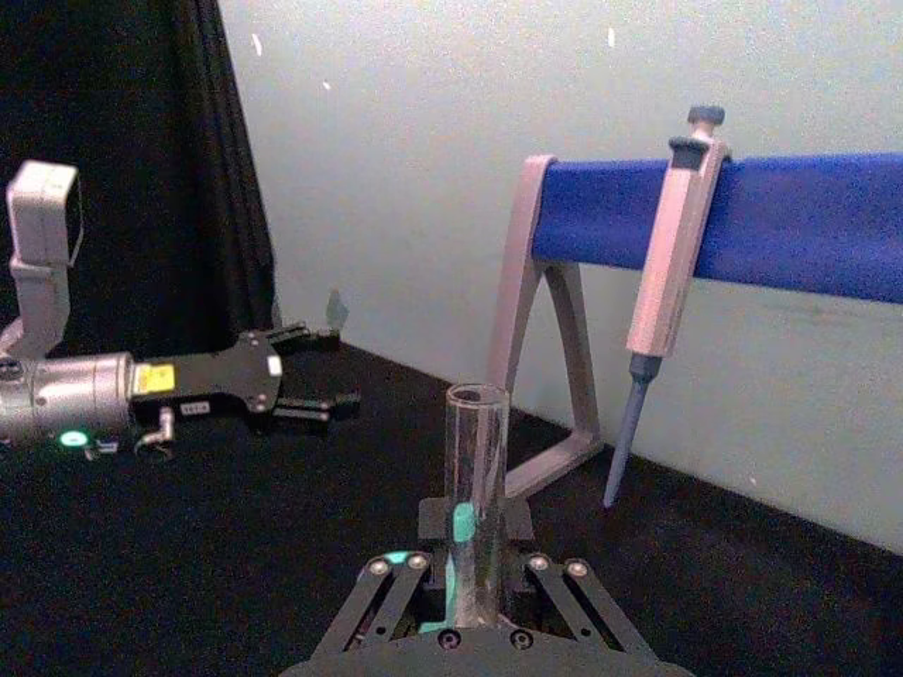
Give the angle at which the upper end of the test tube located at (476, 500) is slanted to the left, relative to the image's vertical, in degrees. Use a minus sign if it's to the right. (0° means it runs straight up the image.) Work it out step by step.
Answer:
Ends: upper (482, 385); lower (469, 627)
Result: -3
